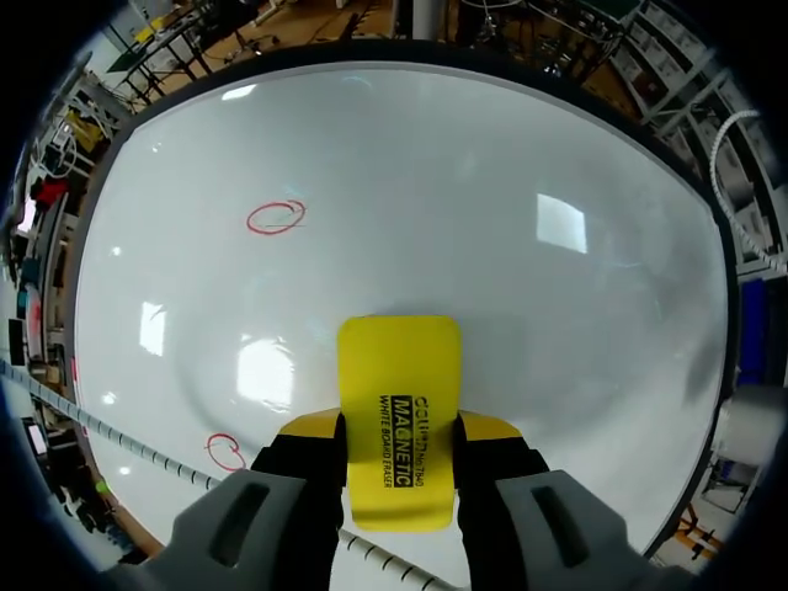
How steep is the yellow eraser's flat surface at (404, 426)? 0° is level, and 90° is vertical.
5°
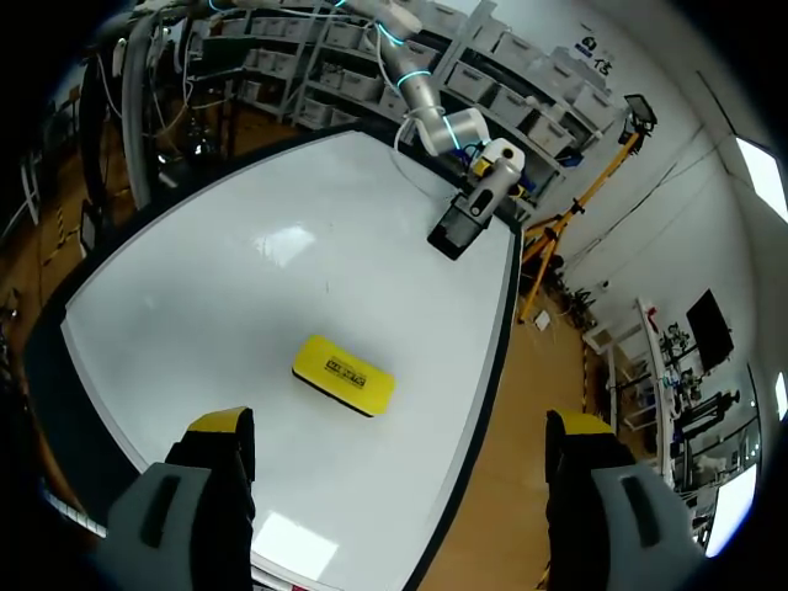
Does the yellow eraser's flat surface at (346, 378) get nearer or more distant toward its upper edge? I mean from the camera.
more distant
